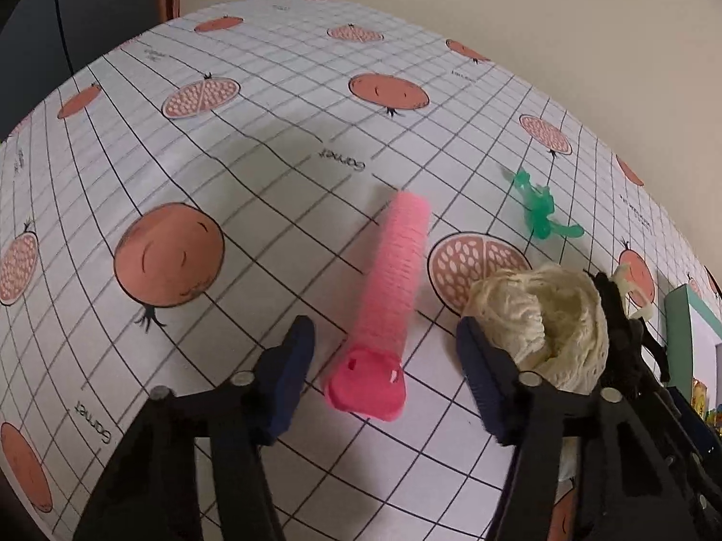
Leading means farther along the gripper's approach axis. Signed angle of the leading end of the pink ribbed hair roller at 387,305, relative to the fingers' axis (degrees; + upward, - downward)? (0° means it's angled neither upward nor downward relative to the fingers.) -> 39
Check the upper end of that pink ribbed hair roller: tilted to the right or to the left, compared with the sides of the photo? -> Right
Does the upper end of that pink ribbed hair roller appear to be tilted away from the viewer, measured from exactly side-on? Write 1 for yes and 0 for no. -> 1
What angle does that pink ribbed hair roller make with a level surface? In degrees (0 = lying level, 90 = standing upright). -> 3 degrees
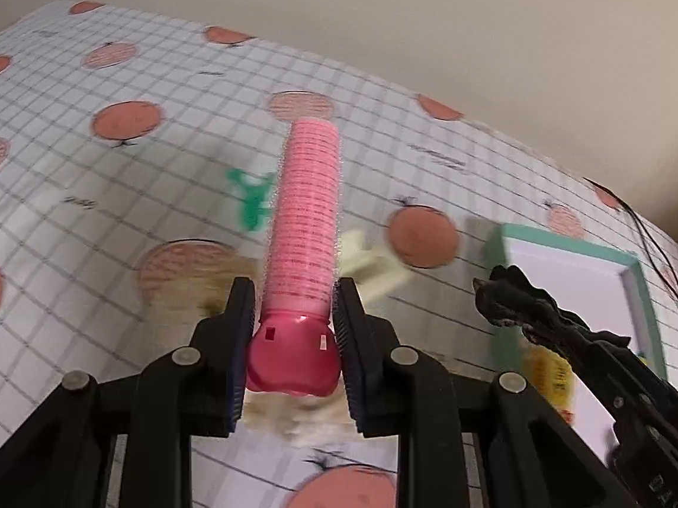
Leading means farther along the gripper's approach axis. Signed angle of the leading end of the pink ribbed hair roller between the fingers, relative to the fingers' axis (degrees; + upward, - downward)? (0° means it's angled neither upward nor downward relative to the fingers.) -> 40
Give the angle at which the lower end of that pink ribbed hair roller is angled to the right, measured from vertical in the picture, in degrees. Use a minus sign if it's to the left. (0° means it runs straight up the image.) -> -5
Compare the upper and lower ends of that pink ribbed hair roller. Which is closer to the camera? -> Lower
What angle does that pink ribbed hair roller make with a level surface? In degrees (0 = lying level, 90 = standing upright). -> 6 degrees
